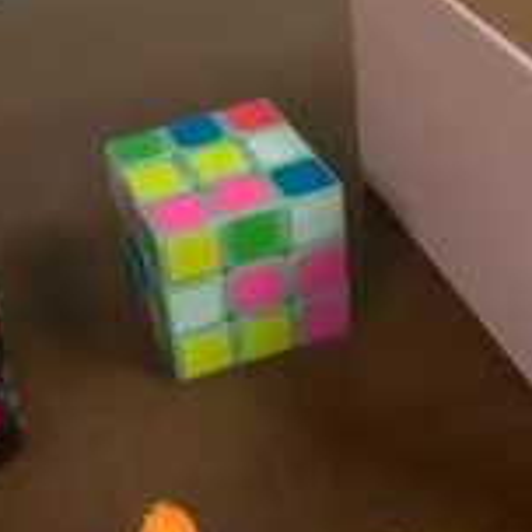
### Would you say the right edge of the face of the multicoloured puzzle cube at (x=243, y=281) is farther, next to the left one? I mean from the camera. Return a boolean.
True

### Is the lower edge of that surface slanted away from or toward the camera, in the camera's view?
Away from the camera.

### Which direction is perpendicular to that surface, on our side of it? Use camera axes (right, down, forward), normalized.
[0.34, 0.58, -0.74]

